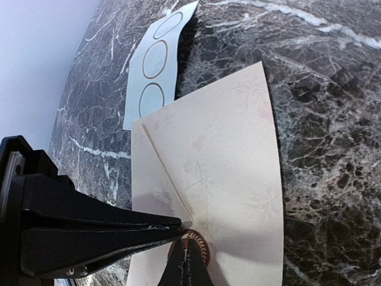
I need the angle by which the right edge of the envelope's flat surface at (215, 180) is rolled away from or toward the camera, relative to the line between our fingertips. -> toward the camera by 44°
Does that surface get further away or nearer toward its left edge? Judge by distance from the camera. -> further away
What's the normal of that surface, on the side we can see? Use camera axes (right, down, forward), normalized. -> (-0.68, -0.16, -0.72)
